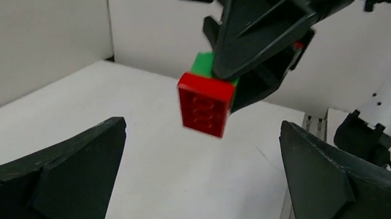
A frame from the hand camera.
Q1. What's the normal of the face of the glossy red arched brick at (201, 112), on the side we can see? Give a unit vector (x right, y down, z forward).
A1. [-0.28, 0.80, -0.53]

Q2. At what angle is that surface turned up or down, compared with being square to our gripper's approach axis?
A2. 3 degrees down

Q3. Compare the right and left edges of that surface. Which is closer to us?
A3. the right edge

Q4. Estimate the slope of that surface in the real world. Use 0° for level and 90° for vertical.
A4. 65 degrees

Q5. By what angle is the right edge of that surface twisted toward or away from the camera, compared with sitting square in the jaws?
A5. 14 degrees toward the camera

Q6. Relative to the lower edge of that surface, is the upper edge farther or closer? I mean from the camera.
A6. closer

